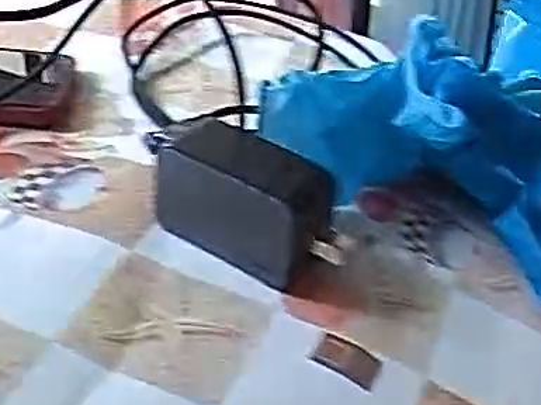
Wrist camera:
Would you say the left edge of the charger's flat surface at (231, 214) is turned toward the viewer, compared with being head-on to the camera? No
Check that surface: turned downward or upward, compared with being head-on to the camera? Down
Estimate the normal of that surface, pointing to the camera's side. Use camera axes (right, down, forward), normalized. (-0.48, 0.37, -0.80)
